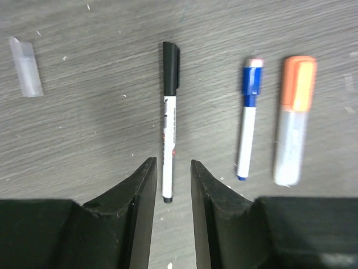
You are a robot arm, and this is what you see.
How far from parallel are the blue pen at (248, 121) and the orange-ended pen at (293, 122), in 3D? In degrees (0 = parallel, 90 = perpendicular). 3°
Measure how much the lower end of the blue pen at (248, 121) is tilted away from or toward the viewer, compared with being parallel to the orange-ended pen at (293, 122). 0°
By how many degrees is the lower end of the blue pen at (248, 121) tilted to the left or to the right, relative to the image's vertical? to the left by 6°
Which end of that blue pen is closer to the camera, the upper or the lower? the upper end
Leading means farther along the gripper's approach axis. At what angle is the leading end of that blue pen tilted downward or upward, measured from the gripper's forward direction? upward by 58°
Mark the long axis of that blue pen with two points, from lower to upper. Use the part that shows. (241, 180) and (255, 58)
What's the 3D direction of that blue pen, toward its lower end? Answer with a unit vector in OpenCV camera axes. x=-0.01, y=0.95, z=0.31
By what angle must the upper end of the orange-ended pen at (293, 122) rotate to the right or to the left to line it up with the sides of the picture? turn it to the left by 7°
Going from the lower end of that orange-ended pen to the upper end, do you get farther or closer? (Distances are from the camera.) closer
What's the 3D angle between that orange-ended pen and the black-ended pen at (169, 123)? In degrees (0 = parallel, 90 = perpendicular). 5°
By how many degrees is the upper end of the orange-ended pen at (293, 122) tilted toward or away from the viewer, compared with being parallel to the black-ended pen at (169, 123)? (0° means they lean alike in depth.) toward the viewer by 4°
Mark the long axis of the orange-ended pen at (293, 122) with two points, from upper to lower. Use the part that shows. (301, 55) and (285, 186)
